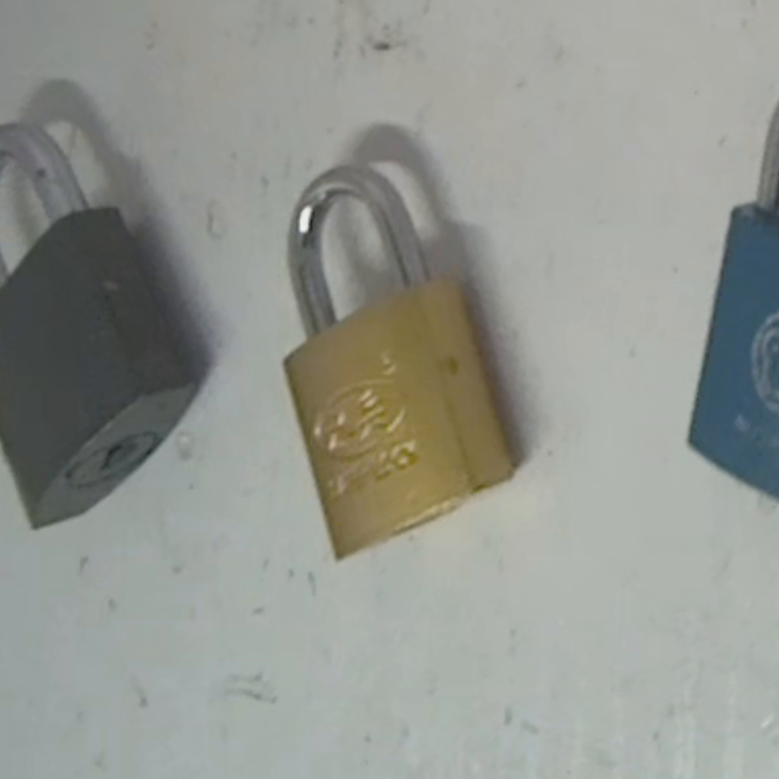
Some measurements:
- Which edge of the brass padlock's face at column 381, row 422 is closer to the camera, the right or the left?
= Right
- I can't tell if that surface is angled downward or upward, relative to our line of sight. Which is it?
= Down
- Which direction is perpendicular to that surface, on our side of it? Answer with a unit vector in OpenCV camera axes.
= [-0.67, 0.15, -0.72]
